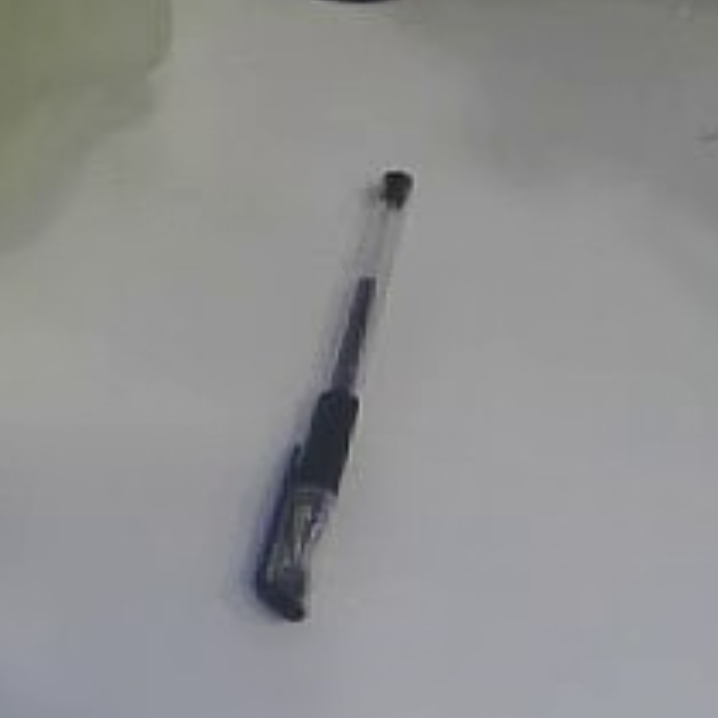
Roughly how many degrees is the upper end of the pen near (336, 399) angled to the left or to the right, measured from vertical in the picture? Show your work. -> Ends: upper (401, 172); lower (274, 616)
Result: 16 deg right
